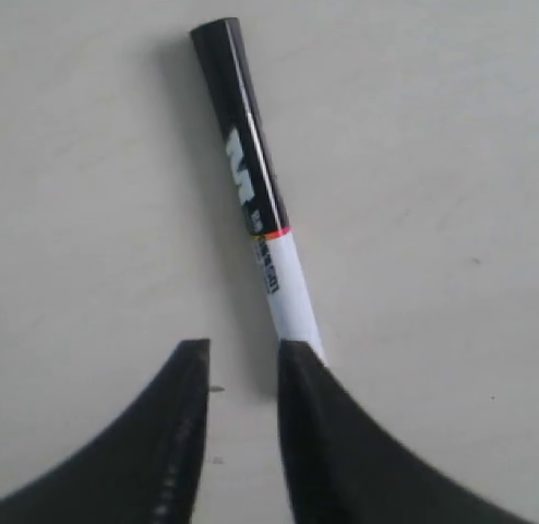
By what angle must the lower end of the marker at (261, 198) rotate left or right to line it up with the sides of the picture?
turn it 15° left
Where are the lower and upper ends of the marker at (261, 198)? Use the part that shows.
(306, 366) and (213, 21)
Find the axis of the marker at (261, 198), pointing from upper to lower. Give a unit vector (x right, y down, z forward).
x=0.26, y=0.94, z=0.23
